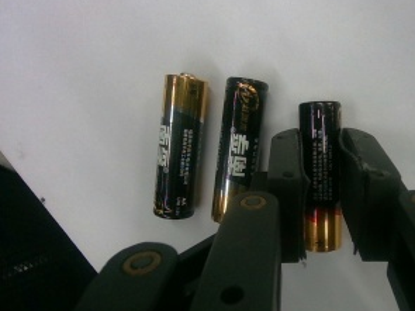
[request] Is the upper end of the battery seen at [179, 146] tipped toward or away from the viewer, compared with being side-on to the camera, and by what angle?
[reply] toward the viewer by 4°
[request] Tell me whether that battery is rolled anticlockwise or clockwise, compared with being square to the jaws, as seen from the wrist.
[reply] clockwise
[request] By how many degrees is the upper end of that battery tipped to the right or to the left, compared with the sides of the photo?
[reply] to the right by 7°
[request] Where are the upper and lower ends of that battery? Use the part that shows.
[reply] [187, 73] and [170, 218]
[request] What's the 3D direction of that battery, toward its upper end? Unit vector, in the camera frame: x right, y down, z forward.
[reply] [0.12, -0.99, -0.09]
